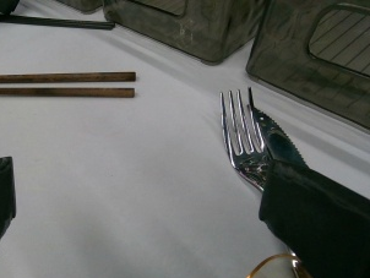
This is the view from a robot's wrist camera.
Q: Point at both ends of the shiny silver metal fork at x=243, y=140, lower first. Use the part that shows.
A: x=261, y=190 and x=225, y=91
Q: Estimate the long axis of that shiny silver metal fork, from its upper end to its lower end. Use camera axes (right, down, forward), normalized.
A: (0.13, 0.74, -0.65)
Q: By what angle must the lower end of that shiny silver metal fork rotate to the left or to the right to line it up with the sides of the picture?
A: Turn it 20 degrees left
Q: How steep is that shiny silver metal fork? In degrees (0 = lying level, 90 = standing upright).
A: 2 degrees
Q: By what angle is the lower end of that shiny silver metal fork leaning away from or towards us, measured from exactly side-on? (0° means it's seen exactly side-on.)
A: 39 degrees towards
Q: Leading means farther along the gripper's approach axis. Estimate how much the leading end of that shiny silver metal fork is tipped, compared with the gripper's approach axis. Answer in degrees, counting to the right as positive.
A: 3
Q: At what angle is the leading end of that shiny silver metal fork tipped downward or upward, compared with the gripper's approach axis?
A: 32 degrees up
